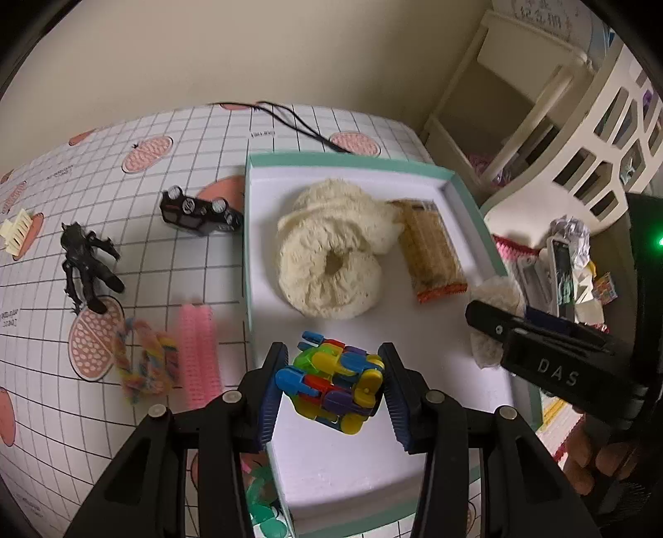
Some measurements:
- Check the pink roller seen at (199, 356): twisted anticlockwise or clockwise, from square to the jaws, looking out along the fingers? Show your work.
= Ends: upper (196, 304); lower (205, 408)
Axis, lower to upper (right, down, forward): x=-0.21, y=-0.87, z=0.44
Fingers: x=-0.01, y=-0.20, z=0.98
Result: anticlockwise
